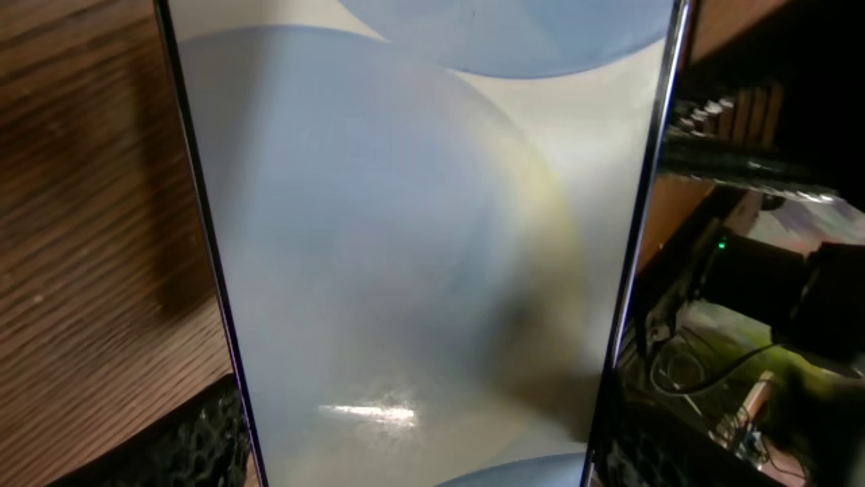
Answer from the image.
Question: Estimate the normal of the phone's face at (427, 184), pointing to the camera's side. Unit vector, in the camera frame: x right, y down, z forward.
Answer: x=0.02, y=0.38, z=-0.92

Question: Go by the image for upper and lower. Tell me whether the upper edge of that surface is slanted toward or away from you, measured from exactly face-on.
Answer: toward

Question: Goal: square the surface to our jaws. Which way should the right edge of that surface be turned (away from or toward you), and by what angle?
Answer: turn it 1 degree toward me

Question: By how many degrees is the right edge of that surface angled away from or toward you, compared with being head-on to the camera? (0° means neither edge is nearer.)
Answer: 1 degree away

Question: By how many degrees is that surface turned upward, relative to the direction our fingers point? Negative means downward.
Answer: 3

